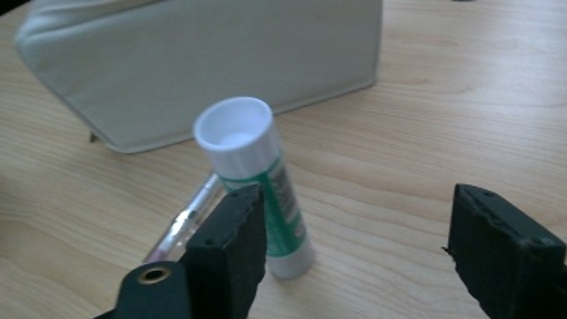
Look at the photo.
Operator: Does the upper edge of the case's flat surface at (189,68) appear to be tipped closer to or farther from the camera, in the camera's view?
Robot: closer to the camera
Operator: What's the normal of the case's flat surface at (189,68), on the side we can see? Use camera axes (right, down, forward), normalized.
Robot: (0.21, 0.78, -0.59)
